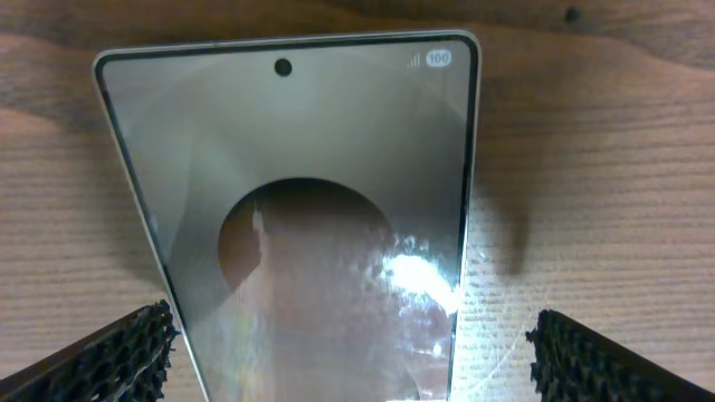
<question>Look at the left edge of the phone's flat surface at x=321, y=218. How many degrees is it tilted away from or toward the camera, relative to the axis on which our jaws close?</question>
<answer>Toward the camera by 1°.</answer>
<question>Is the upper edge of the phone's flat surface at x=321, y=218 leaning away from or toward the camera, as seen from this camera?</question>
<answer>Toward the camera.</answer>
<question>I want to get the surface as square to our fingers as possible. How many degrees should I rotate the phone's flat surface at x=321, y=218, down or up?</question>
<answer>0°.</answer>
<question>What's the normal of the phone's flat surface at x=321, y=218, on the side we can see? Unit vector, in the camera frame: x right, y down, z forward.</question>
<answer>x=0.01, y=0.44, z=-0.90</answer>
